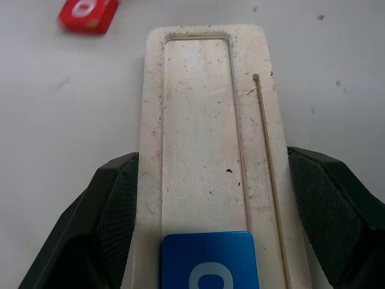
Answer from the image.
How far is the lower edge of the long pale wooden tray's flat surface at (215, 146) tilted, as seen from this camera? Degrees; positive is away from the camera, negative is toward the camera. -21
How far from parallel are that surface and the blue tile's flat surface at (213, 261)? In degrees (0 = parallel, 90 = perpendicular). 3 degrees
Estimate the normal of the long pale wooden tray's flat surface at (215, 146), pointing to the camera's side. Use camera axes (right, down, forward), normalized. (-0.04, -0.36, -0.93)
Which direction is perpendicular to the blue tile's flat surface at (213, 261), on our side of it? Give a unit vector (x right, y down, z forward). (-0.01, -0.40, -0.92)
